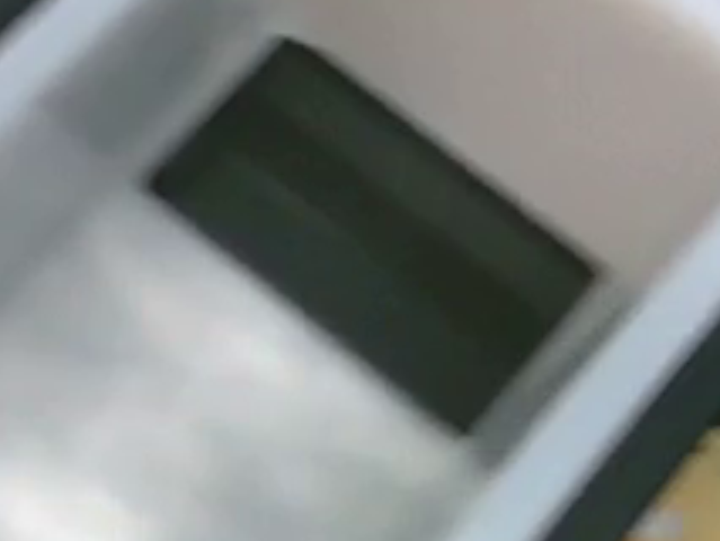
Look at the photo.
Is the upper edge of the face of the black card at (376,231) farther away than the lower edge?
Yes.

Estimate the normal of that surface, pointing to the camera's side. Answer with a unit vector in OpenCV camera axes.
(0.21, -0.37, -0.91)

